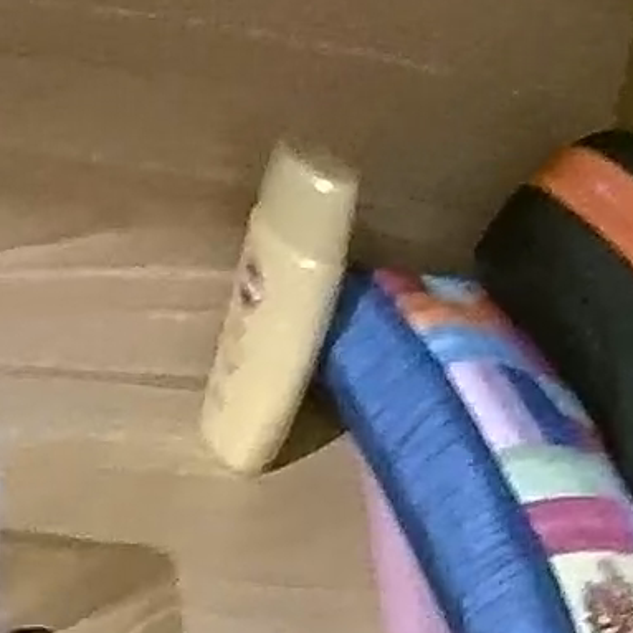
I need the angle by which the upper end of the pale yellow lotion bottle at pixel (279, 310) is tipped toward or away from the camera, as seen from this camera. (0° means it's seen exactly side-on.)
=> Toward the camera by 26 deg.
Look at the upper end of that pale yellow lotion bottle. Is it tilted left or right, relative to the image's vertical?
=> Right.
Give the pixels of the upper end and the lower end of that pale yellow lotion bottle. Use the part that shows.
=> (315, 149) and (233, 468)
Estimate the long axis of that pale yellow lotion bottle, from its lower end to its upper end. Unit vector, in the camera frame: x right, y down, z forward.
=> (0.27, -0.86, -0.43)
